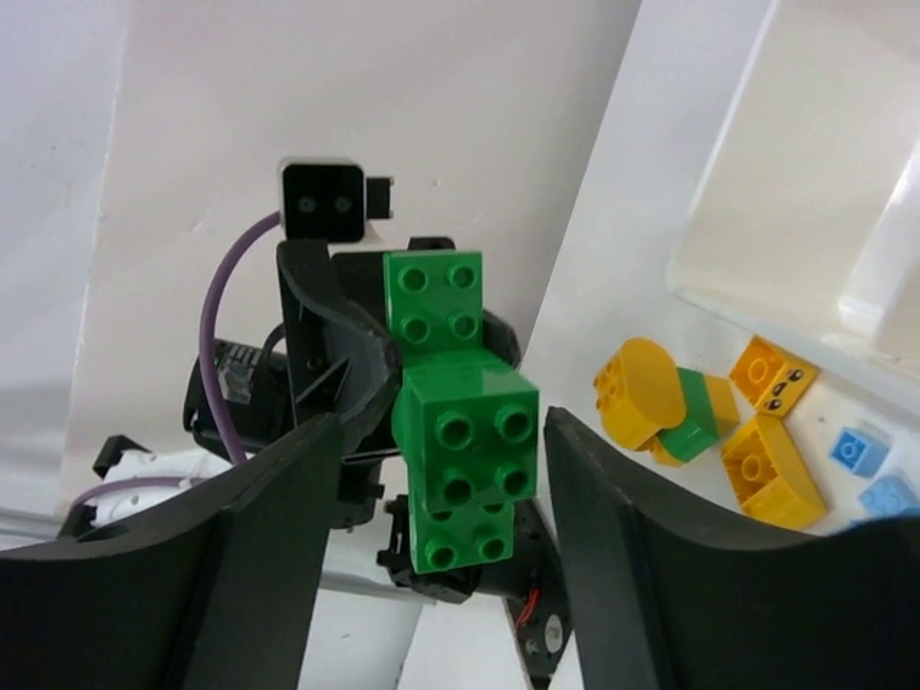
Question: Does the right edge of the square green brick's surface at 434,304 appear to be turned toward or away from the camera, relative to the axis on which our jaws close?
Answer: Away

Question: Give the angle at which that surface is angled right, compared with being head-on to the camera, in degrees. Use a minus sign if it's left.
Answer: 6

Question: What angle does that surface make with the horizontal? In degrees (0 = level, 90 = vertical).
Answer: 88°

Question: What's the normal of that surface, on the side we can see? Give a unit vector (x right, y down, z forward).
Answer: [0.15, 0.09, -0.99]

